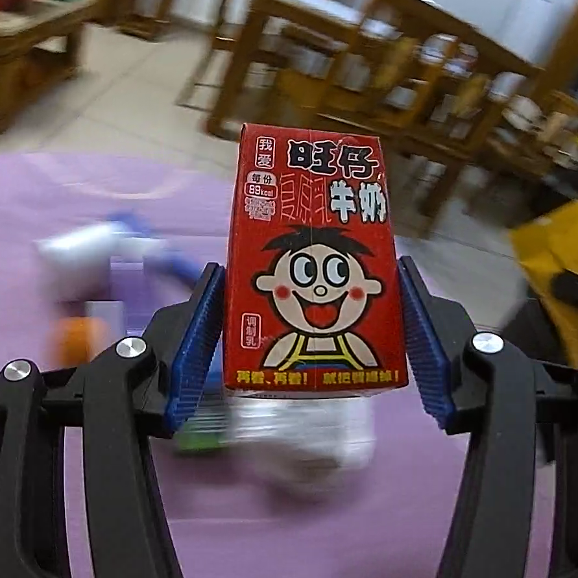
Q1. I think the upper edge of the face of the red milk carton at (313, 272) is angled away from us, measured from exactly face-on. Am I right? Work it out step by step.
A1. Normal (right, down, forward): x=0.09, y=-0.23, z=-0.97
Result: yep

